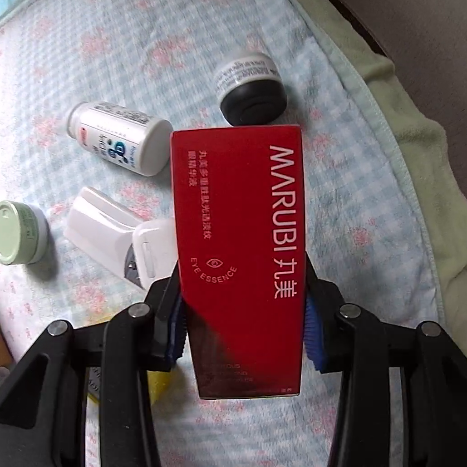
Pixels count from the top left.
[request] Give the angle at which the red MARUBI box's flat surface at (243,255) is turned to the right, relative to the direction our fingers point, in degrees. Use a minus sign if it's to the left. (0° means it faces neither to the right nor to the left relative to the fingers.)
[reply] 1
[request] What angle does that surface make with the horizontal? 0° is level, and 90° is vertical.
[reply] 13°.
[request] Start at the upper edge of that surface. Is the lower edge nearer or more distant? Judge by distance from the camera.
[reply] More distant.
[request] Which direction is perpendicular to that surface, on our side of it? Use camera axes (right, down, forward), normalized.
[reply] x=-0.01, y=0.20, z=-0.98
